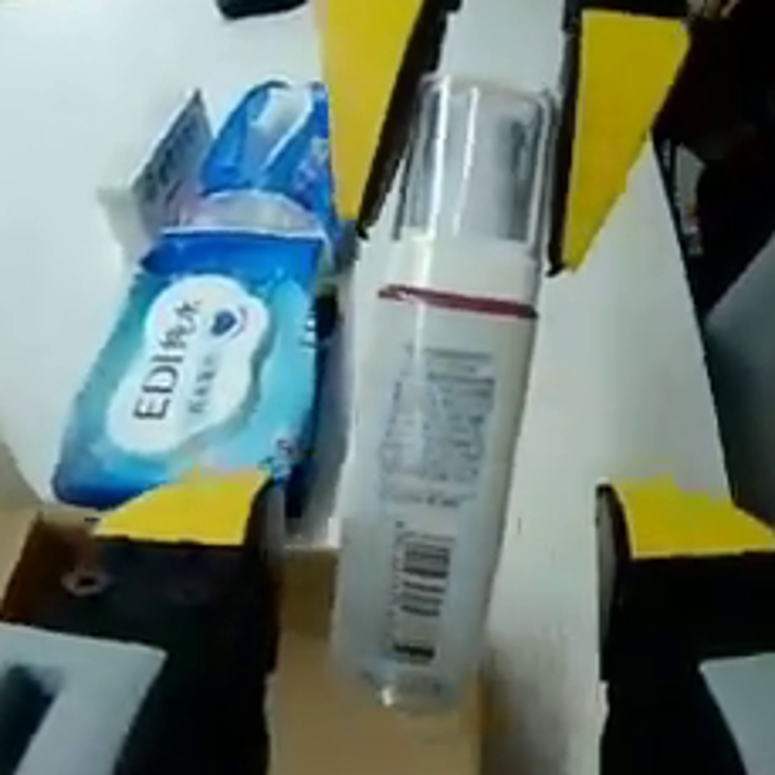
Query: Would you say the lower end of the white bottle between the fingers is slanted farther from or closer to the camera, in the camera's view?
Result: Farther from the camera
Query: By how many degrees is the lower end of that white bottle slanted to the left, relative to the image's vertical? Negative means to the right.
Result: 8
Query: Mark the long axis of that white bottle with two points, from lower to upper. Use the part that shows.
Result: (398, 707) and (484, 82)
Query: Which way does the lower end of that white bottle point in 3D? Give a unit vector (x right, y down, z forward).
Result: [-0.13, 0.98, 0.13]
